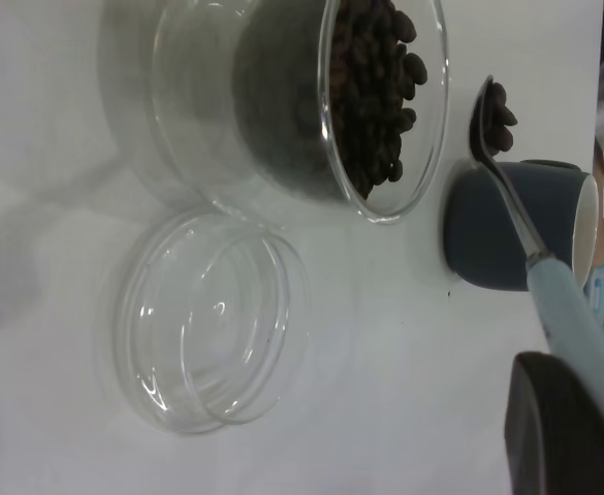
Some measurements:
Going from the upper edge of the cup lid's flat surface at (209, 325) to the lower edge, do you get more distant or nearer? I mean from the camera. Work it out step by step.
Normal (right, down, forward): (0.81, 0.10, -0.58)
Result: More distant.
